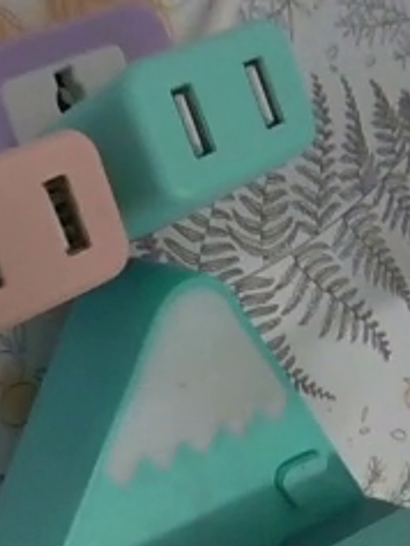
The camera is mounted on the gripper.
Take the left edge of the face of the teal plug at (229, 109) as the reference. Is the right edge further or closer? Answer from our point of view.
further
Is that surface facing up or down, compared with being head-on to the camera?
up
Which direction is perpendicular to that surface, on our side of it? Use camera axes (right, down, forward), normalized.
x=0.59, y=-0.18, z=-0.79
